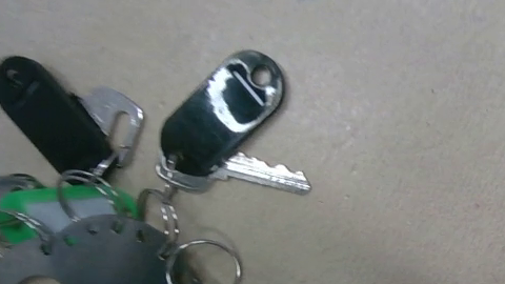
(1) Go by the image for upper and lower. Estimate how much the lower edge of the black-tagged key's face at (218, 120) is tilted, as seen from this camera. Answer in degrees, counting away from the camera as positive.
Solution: -10
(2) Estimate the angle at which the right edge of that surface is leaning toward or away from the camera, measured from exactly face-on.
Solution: 29 degrees toward
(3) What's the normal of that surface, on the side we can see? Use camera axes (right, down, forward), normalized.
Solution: [-0.42, -0.12, -0.90]
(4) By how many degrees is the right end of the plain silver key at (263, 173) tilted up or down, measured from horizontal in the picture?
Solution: 14 degrees down
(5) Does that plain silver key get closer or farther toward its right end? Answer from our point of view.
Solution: closer
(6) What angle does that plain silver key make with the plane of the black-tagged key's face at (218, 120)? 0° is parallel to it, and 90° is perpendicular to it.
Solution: 0 degrees
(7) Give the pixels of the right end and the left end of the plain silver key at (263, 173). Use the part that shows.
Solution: (311, 185) and (211, 161)
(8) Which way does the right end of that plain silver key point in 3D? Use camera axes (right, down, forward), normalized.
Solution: [0.88, 0.19, -0.43]
